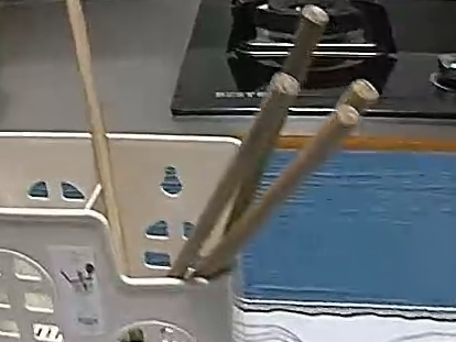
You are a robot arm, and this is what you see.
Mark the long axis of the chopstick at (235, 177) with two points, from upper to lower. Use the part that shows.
(296, 78) and (174, 276)
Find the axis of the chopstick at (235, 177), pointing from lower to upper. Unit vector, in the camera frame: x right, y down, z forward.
x=0.34, y=-0.58, z=-0.74
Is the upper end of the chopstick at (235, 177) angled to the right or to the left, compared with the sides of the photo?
Right.
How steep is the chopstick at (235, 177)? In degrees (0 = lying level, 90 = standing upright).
61°.
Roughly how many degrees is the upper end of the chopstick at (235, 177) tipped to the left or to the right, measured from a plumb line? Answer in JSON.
{"direction": "right", "degrees": 23}
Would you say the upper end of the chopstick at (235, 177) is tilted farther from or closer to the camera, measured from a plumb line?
Closer.
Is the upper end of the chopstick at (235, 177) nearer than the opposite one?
Yes.
